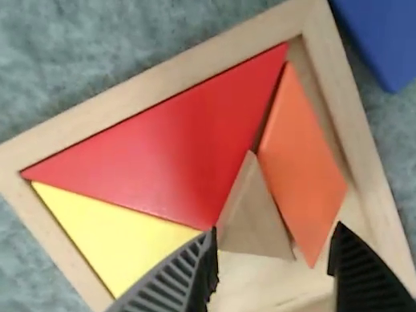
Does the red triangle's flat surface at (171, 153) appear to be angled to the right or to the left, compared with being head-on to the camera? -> left
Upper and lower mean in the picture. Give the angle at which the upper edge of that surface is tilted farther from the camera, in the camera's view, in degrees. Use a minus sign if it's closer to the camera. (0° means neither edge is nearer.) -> -19
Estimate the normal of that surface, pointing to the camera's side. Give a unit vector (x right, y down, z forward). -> x=-0.08, y=0.32, z=-0.94
